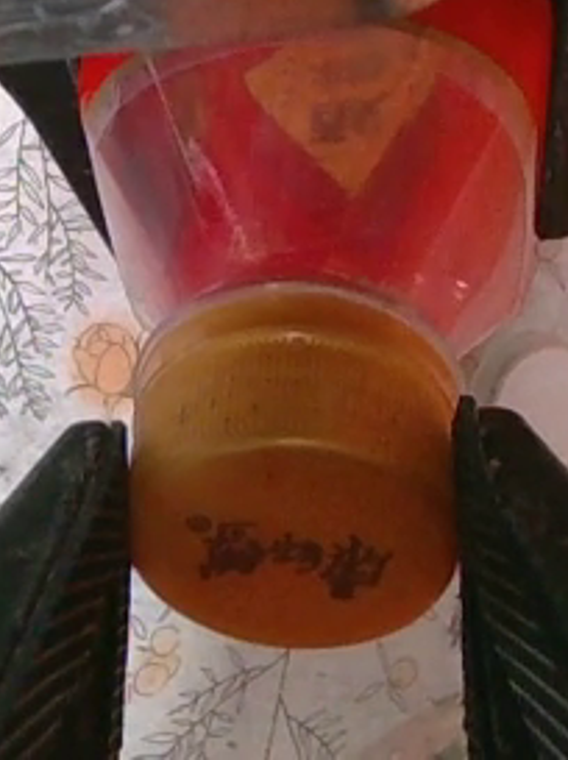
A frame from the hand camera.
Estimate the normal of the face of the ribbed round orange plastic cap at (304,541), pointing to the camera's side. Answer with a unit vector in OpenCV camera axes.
[0.02, 0.61, -0.79]
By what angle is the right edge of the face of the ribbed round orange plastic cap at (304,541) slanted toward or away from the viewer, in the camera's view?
Away by 2 degrees.
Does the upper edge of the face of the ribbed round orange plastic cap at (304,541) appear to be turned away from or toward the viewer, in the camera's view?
Toward.
